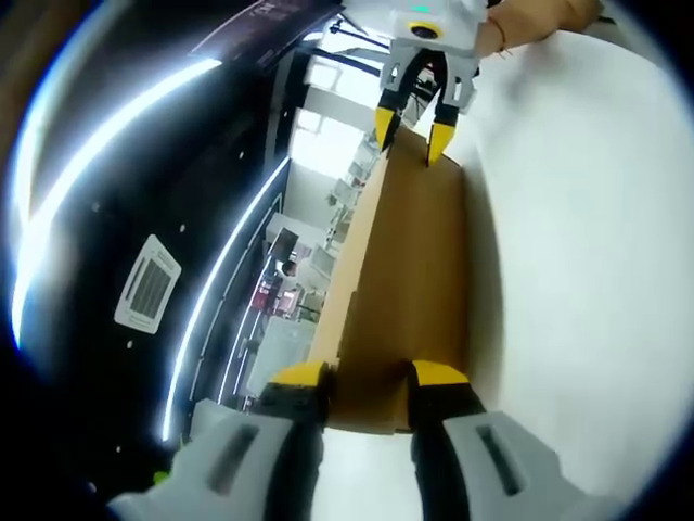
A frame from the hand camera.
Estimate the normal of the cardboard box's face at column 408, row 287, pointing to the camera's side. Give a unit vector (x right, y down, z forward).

(0.38, -0.38, -0.84)

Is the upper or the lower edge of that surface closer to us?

Lower.

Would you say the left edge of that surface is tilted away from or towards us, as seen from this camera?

Towards.

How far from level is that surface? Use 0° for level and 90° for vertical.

85°.

